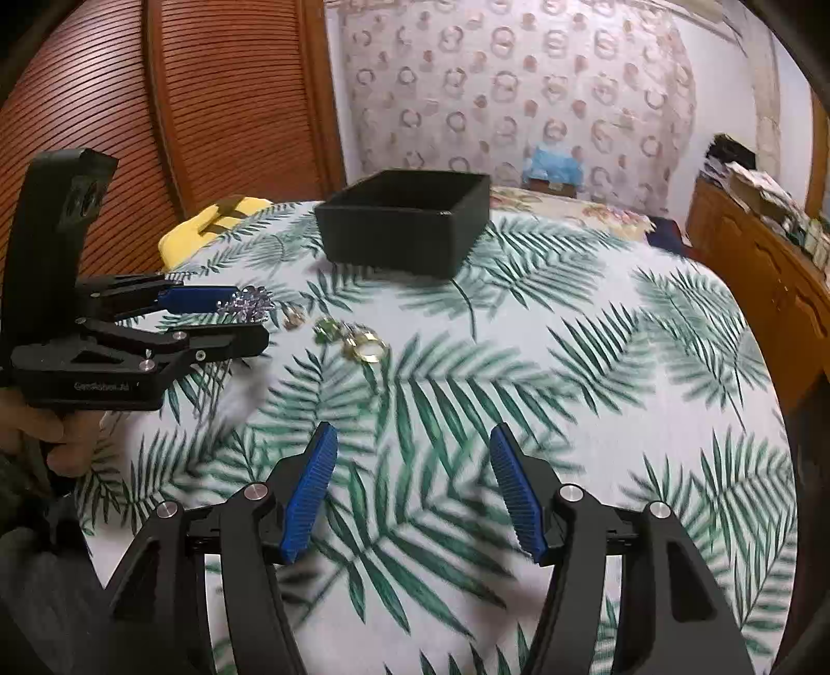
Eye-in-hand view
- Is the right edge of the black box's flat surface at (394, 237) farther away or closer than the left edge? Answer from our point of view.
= closer
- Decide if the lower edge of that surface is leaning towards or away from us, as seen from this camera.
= away from us
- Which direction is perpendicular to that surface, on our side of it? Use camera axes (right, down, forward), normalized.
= [-0.41, 0.66, -0.63]
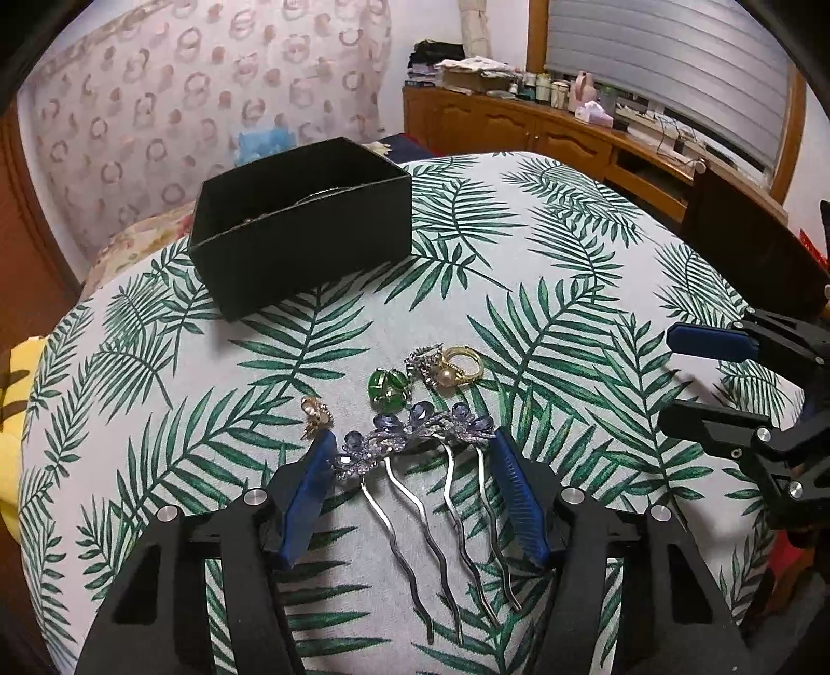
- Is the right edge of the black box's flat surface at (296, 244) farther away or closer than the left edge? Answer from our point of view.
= farther away
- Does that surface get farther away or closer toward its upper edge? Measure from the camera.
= closer
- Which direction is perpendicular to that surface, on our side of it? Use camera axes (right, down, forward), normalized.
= [0.48, 0.68, -0.55]
